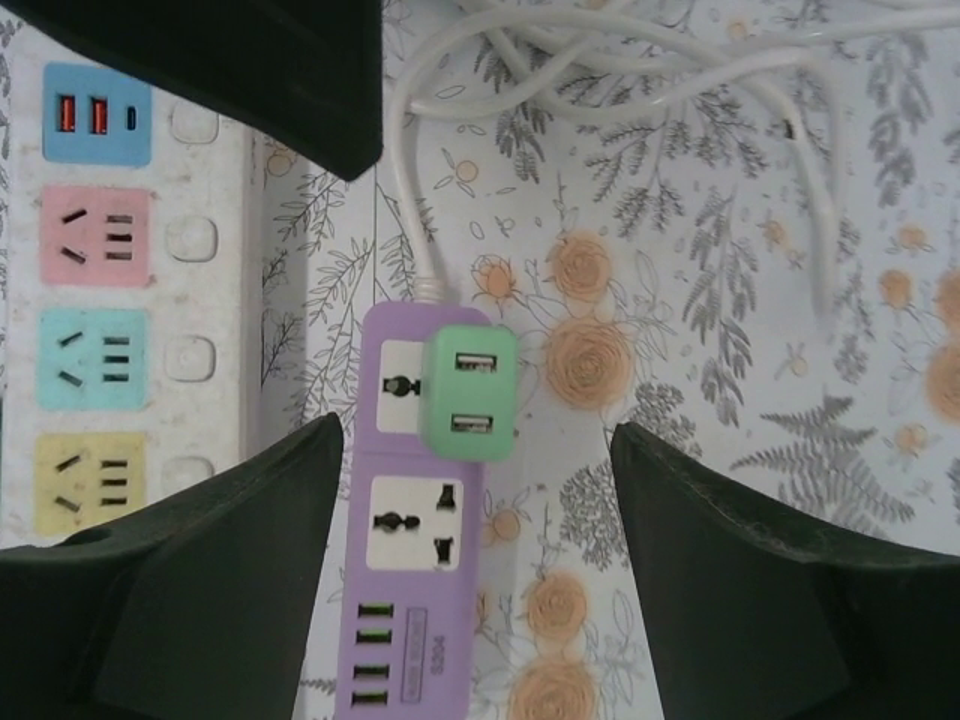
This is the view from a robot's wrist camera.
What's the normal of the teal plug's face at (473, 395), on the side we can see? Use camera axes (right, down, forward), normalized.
x=0.17, y=-0.04, z=-0.98
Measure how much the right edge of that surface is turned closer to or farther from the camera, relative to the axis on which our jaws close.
10 degrees farther.
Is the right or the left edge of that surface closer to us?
Left.
